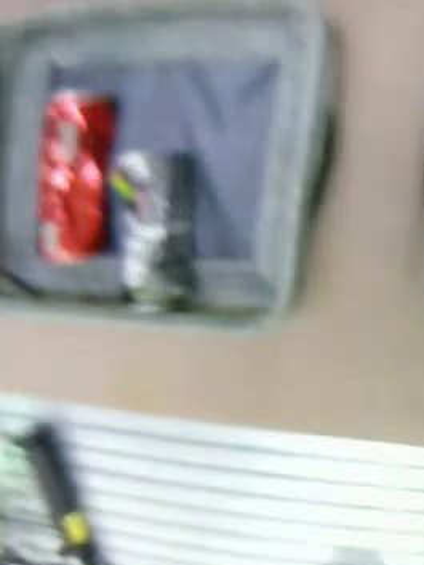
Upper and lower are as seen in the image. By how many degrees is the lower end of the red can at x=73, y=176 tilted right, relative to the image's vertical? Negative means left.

-5

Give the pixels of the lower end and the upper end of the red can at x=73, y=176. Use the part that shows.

x=69, y=263 and x=84, y=90

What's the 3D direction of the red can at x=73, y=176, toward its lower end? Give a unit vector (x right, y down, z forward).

[-0.03, 0.99, 0.15]

